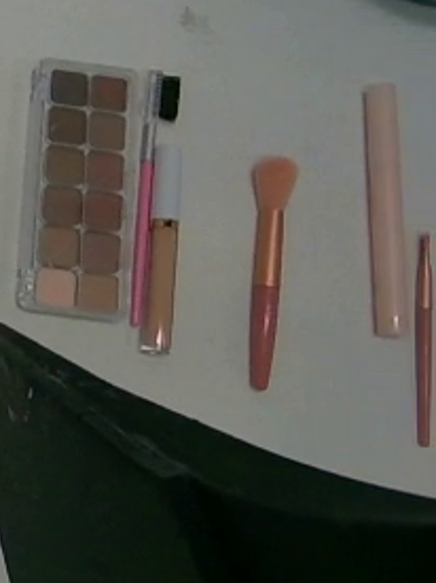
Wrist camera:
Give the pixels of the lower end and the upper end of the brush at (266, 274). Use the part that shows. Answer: (259, 391) and (273, 157)
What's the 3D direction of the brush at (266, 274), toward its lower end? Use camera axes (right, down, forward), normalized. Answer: [-0.08, 0.97, -0.22]
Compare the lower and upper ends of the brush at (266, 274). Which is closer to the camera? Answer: lower
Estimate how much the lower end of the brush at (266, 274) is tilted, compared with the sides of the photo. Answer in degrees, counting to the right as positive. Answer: -4
